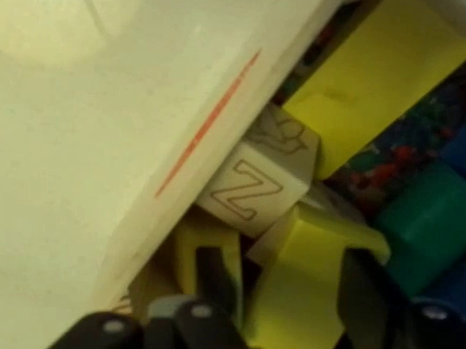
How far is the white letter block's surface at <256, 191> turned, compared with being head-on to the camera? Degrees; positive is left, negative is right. 1
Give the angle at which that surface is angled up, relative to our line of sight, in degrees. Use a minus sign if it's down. -29
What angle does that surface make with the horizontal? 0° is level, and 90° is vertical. 10 degrees
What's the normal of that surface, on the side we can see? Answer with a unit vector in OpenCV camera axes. (-0.04, 0.47, -0.88)
